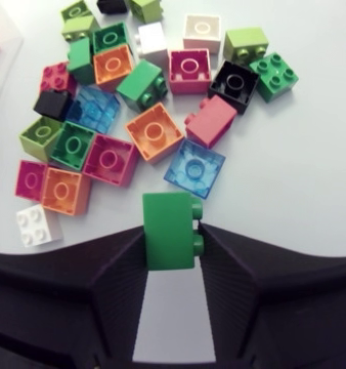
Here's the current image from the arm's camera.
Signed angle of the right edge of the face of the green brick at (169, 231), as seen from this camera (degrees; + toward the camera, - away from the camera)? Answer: 0
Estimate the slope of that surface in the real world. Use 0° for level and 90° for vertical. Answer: 8°.
